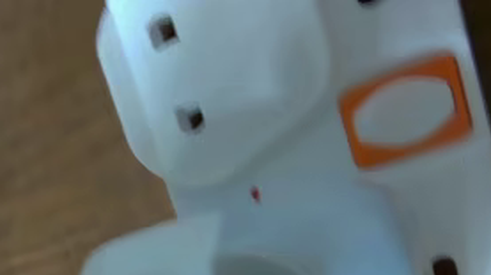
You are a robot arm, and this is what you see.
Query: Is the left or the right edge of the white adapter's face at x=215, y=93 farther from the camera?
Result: left
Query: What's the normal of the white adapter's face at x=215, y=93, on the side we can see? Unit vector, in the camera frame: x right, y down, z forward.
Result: x=-0.38, y=0.03, z=-0.92
